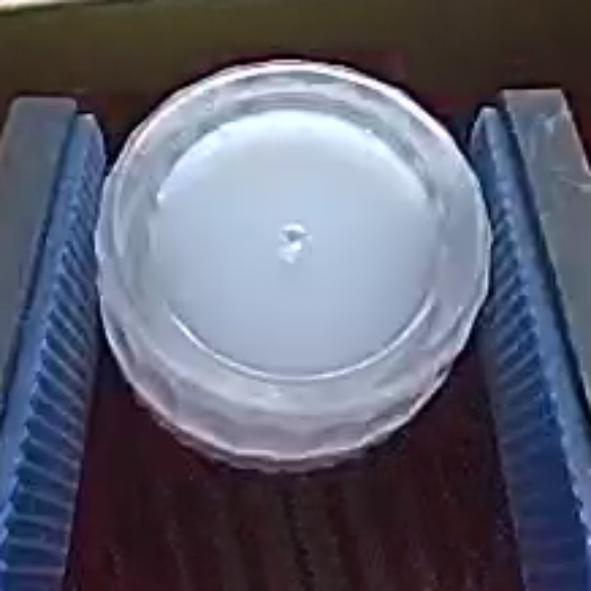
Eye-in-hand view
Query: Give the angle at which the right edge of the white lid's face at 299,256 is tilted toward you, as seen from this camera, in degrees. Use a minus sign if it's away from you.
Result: -1
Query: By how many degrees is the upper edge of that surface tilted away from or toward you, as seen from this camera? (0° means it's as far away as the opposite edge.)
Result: away by 13°
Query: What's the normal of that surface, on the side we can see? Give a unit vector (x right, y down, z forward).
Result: x=0.01, y=-0.21, z=-0.98
